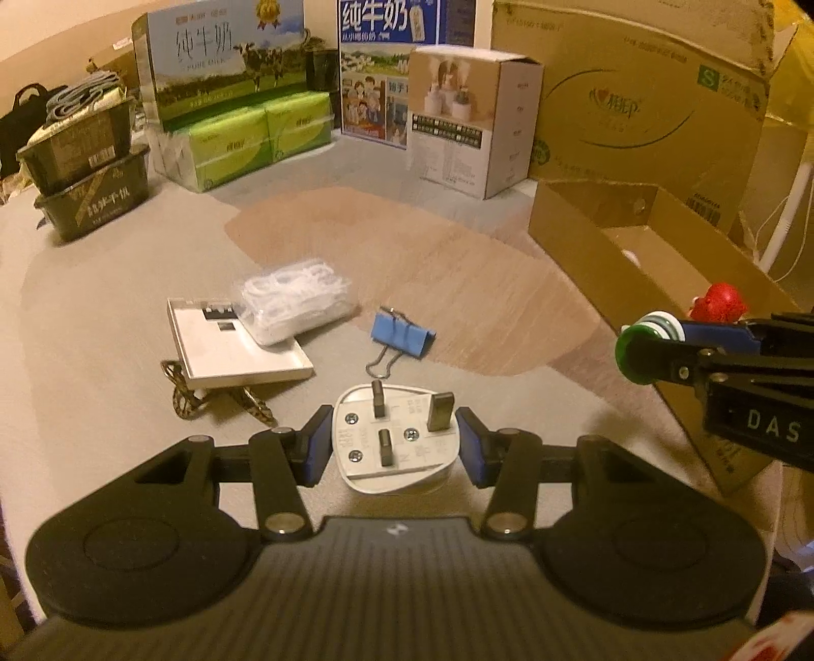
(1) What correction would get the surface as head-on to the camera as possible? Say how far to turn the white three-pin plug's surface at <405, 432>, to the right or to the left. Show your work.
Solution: Normal (right, down, forward): x=0.04, y=-0.68, z=-0.73
Result: Turn it 2 degrees to the left
